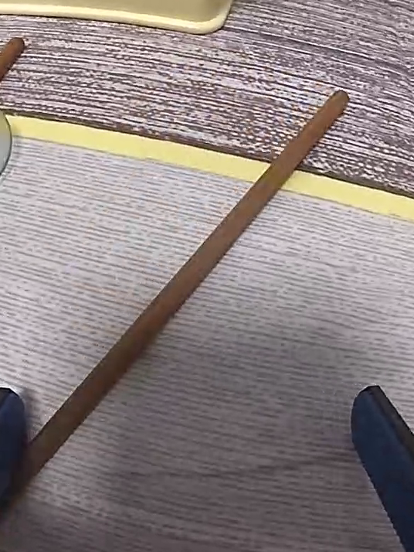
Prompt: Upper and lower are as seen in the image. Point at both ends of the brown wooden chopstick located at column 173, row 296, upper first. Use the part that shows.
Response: column 346, row 94 and column 0, row 496

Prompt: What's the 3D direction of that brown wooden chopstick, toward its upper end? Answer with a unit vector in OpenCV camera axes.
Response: [0.58, -0.69, 0.42]

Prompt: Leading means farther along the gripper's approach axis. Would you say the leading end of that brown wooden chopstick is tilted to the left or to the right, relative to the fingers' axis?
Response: To the right

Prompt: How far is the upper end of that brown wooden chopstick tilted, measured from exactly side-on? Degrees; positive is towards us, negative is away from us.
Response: -29

